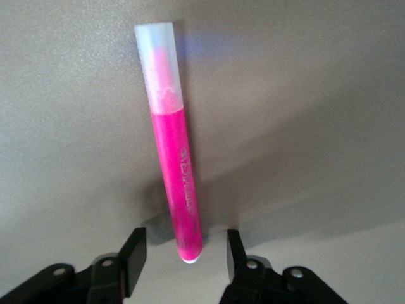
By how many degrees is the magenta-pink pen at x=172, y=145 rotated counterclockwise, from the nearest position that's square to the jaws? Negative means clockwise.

5

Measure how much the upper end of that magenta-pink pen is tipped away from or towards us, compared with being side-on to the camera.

towards us by 27 degrees

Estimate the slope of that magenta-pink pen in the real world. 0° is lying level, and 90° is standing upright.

2 degrees

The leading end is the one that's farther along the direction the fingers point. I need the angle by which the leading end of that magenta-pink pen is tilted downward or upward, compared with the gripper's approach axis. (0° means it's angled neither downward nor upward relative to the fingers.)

downward by 73 degrees

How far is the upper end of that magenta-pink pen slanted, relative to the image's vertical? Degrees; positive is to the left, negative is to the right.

9

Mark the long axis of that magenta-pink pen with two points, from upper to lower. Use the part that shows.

x=152, y=23 and x=191, y=263

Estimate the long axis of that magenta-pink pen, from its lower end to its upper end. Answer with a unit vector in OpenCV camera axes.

(-0.10, -0.91, -0.40)

